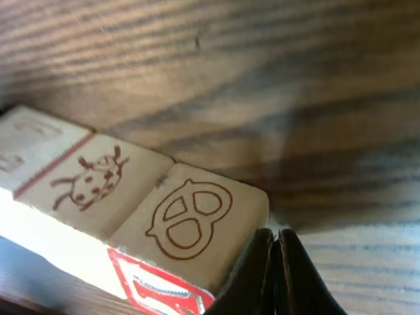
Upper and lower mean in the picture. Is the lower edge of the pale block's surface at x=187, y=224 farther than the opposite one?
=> No.
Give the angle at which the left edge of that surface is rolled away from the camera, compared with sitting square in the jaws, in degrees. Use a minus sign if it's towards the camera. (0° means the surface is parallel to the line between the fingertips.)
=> -1
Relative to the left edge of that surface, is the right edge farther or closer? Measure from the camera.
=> Closer.
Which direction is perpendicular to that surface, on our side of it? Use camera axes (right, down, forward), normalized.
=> (-0.11, -0.68, -0.72)
